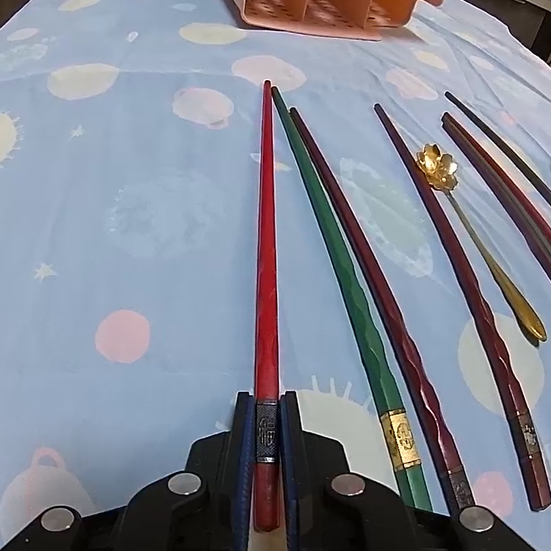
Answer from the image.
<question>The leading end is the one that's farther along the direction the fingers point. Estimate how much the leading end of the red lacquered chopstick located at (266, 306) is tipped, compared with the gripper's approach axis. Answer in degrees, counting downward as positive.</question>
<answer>-41</answer>
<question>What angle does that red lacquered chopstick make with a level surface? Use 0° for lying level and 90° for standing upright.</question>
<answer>1°</answer>
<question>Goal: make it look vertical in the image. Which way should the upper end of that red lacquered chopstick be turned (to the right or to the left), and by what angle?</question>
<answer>0°</answer>
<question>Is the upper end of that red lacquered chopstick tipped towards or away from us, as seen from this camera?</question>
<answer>away from us</answer>
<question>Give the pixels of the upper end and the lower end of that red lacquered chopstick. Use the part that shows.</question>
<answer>(267, 81) and (265, 531)</answer>
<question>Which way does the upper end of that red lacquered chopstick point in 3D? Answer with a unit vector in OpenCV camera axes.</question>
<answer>x=-0.01, y=-0.80, z=0.60</answer>
